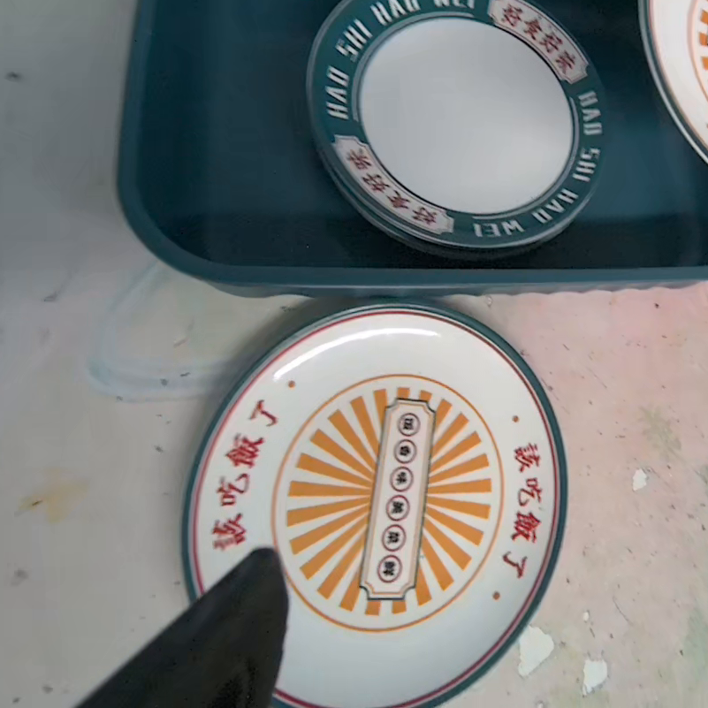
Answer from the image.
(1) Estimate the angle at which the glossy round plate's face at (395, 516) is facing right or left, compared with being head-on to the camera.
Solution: Right by 6 degrees.
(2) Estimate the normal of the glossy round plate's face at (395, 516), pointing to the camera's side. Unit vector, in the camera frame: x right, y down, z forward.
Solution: [0.03, -0.20, -0.98]
